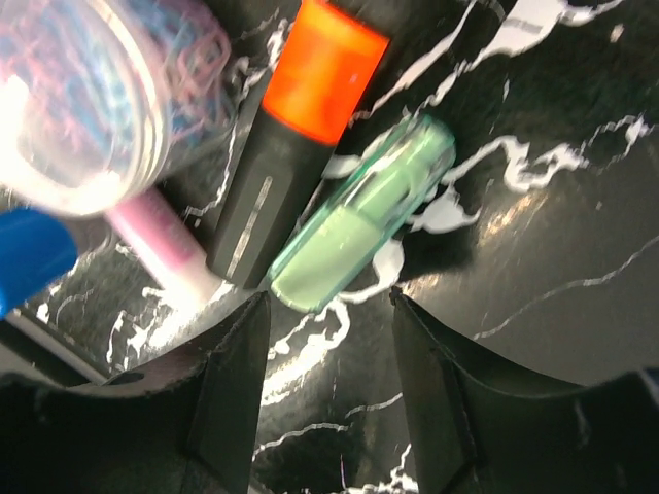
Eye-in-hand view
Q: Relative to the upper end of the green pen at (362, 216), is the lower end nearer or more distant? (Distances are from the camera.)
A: more distant
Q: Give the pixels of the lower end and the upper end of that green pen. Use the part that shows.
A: (286, 304) and (442, 123)
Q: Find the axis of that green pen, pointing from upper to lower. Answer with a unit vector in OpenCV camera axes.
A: [-0.59, 0.69, 0.42]
